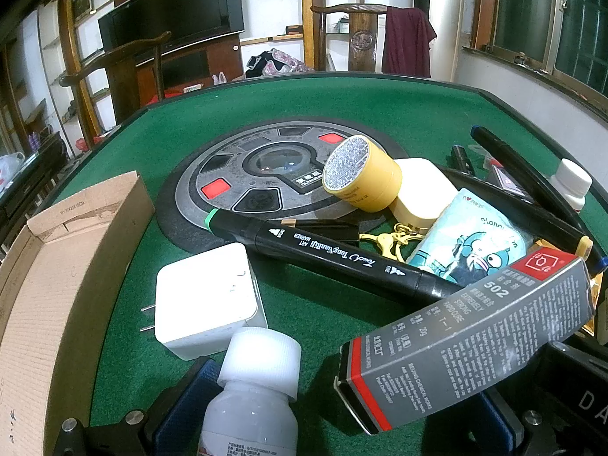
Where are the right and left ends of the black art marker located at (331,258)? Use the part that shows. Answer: (456,303) and (206,217)
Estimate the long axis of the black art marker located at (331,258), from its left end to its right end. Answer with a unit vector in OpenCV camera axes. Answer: [0.86, 0.26, -0.43]
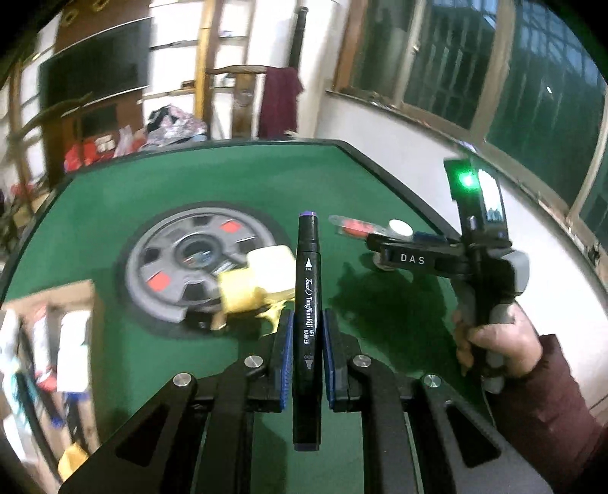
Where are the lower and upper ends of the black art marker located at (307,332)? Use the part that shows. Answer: (306,451) and (308,211)
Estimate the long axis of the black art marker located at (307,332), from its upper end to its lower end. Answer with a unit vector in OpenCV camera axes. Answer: [-0.01, 0.84, -0.54]
